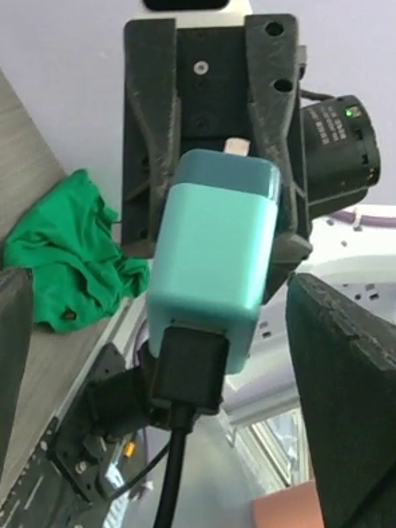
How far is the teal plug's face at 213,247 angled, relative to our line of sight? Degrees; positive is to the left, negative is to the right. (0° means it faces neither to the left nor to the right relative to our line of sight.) -3
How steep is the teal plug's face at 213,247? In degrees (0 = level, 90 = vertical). 62°.
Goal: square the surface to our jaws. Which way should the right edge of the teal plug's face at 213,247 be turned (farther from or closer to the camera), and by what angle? Turn it farther from the camera by 1°.
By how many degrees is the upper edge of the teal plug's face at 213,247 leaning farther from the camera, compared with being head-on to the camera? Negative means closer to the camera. 27
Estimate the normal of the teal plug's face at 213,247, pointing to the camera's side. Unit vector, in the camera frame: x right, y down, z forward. [0.03, -0.43, -0.90]
